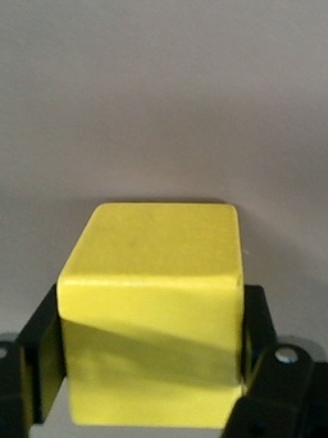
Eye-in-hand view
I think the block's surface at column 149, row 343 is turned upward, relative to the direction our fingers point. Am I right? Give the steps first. Normal (right, down, forward): (-0.10, 0.42, -0.90)
Fingers: (0.05, -0.28, 0.96)
Result: no
